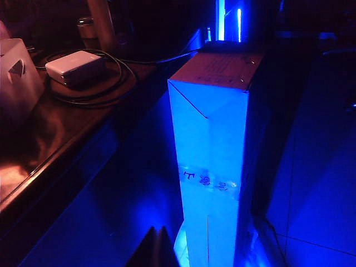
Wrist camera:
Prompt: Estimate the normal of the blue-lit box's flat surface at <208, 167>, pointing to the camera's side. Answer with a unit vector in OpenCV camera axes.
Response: (-0.44, 0.57, -0.69)

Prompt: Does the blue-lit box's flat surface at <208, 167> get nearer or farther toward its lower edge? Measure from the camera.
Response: Farther

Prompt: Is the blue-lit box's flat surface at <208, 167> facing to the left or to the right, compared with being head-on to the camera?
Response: Left

